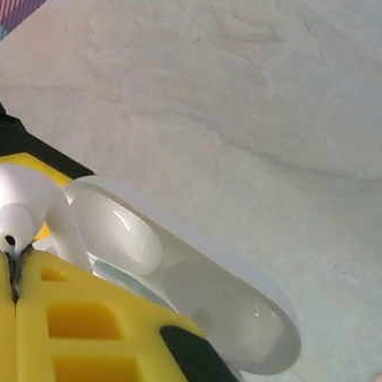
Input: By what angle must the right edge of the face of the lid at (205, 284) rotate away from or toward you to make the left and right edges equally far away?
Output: Turn it 19 degrees away from me
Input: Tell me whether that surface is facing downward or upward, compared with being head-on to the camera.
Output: Down
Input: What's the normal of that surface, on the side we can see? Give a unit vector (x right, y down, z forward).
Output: (-0.27, 0.39, -0.88)
